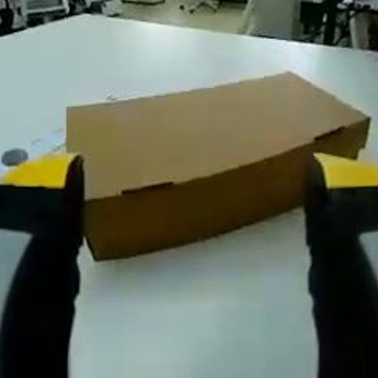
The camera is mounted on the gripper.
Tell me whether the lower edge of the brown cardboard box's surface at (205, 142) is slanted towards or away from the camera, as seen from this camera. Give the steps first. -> Normal (right, down, forward): (-0.01, -0.72, -0.69)
Result: Towards.
